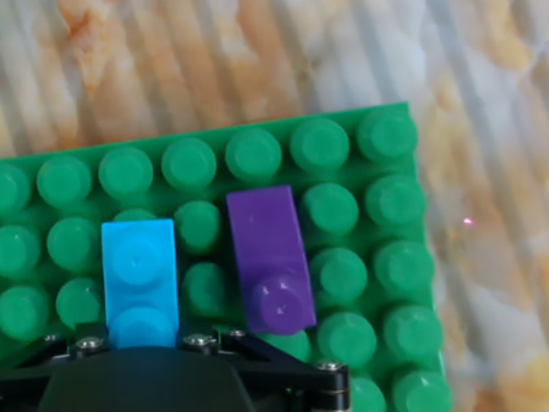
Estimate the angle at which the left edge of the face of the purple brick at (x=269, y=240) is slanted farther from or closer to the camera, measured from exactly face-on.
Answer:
1 degree closer.
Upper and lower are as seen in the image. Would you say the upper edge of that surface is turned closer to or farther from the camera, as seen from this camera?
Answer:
Farther.
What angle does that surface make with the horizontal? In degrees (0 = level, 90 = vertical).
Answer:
23 degrees.
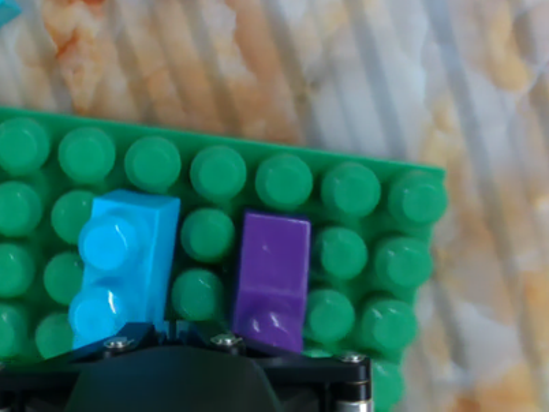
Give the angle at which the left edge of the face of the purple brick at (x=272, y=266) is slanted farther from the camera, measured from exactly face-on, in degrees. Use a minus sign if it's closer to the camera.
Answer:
-9
